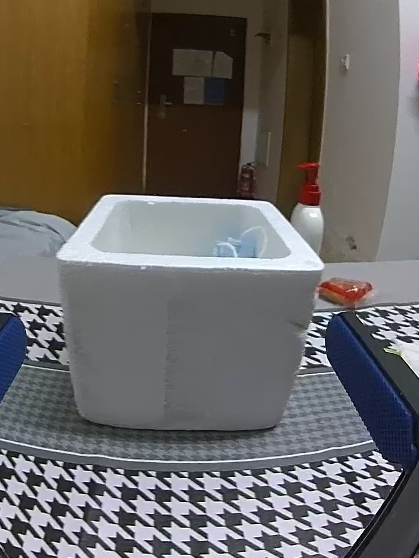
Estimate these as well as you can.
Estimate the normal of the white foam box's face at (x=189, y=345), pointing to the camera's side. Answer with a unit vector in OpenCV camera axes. x=0.09, y=0.46, z=-0.88
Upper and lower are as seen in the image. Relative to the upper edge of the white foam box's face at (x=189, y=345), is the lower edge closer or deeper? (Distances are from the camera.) Deeper.
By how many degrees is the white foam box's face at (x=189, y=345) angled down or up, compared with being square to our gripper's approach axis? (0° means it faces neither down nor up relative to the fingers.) 1° down.
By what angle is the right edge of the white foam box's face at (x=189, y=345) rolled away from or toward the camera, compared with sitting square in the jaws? 1° toward the camera.
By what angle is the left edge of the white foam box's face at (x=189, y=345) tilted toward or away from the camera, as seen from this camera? 3° toward the camera.
